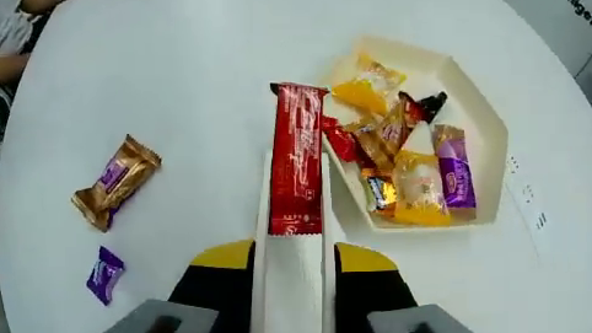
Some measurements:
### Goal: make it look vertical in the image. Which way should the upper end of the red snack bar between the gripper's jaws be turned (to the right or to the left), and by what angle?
Turn it 4° to the left.

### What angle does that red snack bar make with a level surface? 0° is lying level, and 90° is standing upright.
8°.

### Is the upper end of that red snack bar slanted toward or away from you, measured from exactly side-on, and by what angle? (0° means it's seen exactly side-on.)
19° away from me.

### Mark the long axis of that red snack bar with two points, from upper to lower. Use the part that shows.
(301, 84) and (291, 235)

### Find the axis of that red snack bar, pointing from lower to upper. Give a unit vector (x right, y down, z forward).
(0.07, -0.96, 0.27)

